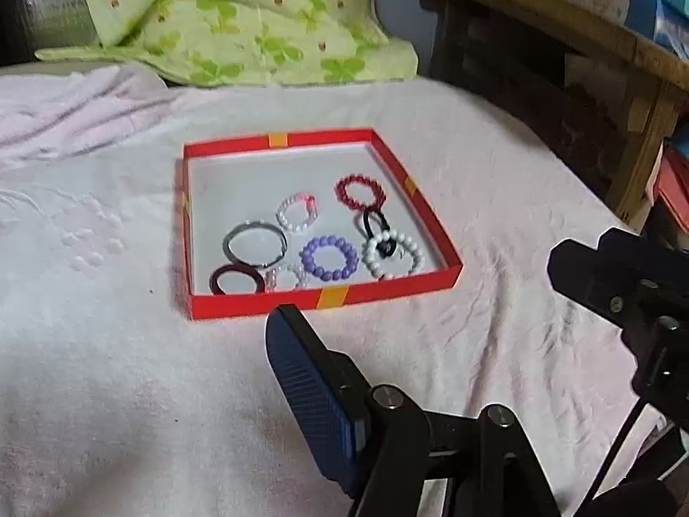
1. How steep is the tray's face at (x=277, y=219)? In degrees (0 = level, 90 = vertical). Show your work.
Normal (right, down, forward): (0.15, -0.71, -0.68)
Up: (0.16, -0.69, -0.71)
Result: 2 deg.
